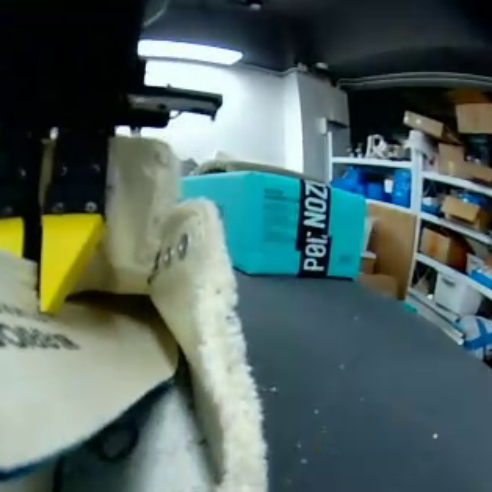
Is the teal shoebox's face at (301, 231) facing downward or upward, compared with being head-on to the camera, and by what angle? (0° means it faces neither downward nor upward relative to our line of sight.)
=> 11 degrees downward
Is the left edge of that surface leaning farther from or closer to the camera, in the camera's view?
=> closer to the camera
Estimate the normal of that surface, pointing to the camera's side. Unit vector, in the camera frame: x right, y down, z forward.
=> [0.45, 0.18, -0.87]
